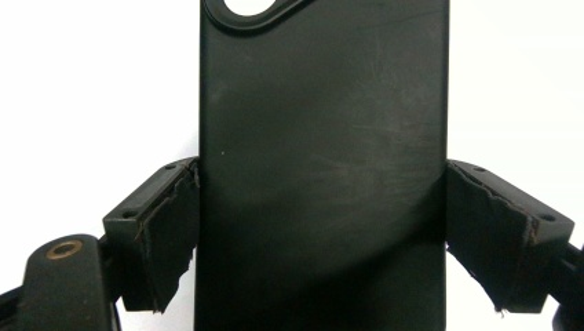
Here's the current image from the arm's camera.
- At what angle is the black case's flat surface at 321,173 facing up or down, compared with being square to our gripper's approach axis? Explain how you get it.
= Normal (right, down, forward): (0.01, 0.07, -1.00)
Fingers: (0.00, -0.30, 0.95)
Result: up by 13 deg
